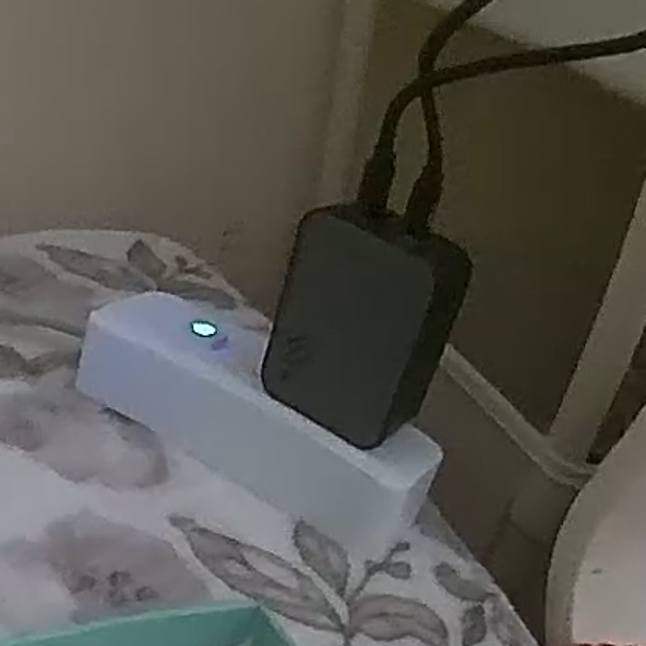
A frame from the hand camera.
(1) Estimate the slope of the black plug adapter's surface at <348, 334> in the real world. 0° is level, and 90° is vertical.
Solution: 89 degrees
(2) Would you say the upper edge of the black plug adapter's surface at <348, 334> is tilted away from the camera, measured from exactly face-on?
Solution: No
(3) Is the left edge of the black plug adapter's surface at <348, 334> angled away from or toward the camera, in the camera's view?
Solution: Away from the camera
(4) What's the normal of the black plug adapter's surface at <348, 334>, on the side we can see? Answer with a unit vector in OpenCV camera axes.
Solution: (-0.37, 0.25, -0.90)
